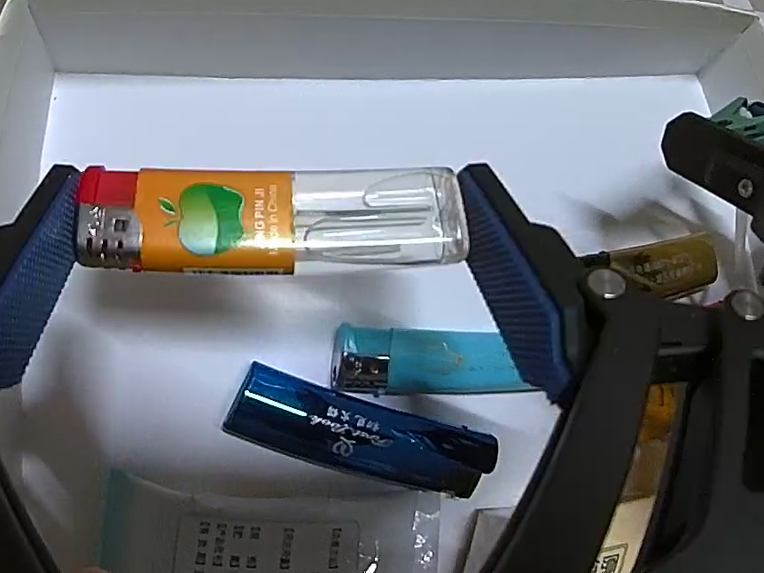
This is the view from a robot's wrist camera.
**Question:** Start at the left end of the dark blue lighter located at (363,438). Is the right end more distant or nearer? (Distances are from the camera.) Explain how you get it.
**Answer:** Ends: right (493,468); left (237,393)
Axis, left to right (right, down, forward): [0.91, 0.36, 0.22]
Result: more distant

